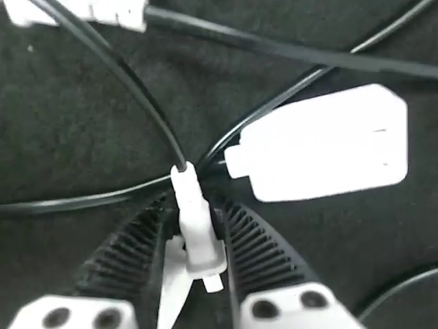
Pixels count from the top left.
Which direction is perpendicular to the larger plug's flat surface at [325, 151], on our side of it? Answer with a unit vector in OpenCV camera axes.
x=-0.05, y=0.33, z=-0.94
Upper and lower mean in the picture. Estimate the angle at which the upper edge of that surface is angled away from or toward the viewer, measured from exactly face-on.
18° toward
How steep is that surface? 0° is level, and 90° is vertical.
6°
